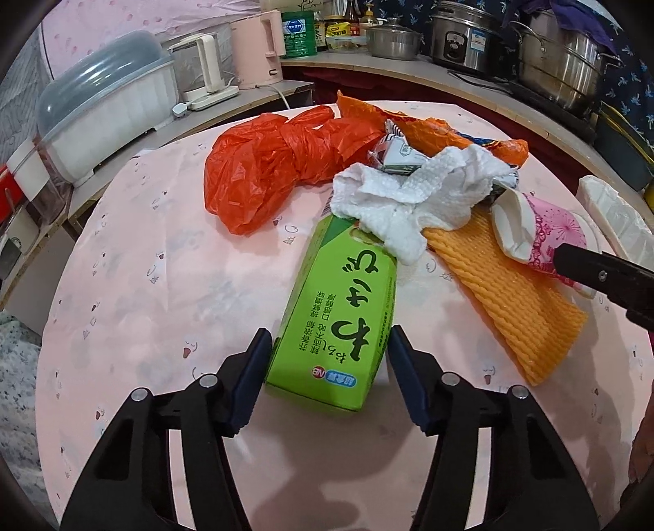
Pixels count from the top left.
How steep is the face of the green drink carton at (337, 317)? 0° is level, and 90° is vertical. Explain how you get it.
Normal (right, down, forward): (0.06, -0.59, -0.80)
Up: (-0.07, -0.58, -0.81)
Result: 7 degrees

